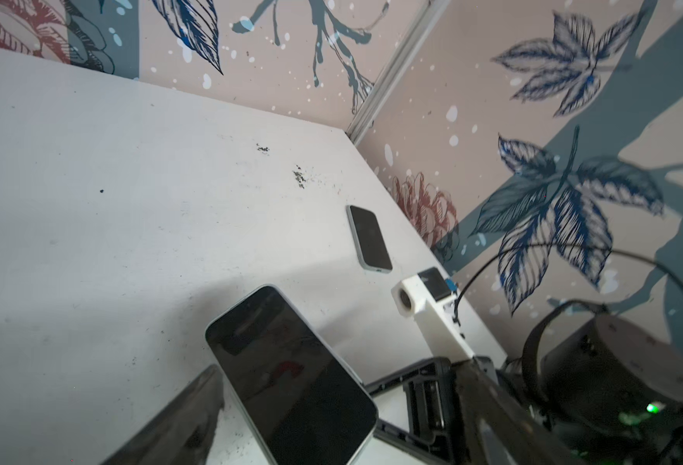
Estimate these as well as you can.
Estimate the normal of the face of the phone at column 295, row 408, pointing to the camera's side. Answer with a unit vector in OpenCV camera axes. [0.01, -0.66, -0.75]
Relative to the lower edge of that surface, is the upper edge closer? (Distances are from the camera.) No
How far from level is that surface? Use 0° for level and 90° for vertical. 31 degrees
